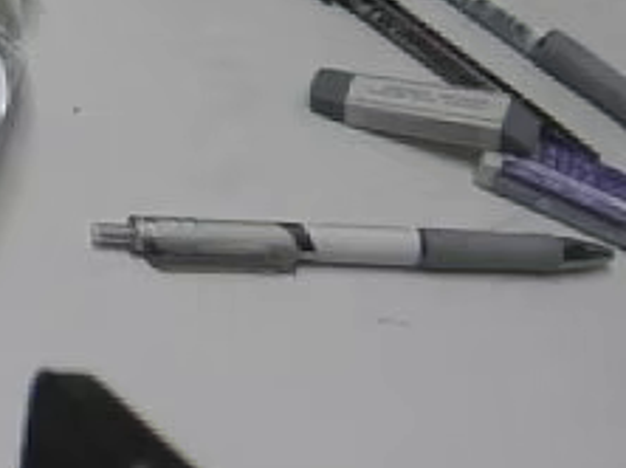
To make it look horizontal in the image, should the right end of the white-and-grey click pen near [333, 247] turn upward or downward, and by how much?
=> turn it 1° up
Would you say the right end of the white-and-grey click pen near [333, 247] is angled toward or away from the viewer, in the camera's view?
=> away
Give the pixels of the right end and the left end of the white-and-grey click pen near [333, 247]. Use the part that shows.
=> [610, 254] and [91, 241]
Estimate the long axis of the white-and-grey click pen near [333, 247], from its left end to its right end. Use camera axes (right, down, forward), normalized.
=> (0.97, 0.00, 0.22)
